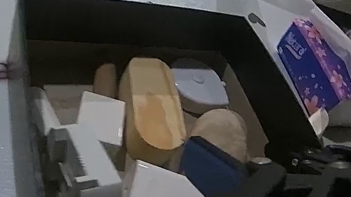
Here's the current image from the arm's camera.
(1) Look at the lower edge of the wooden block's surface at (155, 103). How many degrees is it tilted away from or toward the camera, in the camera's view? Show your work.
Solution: Normal (right, down, forward): (0.43, -0.61, -0.67)
Result: 40° toward.
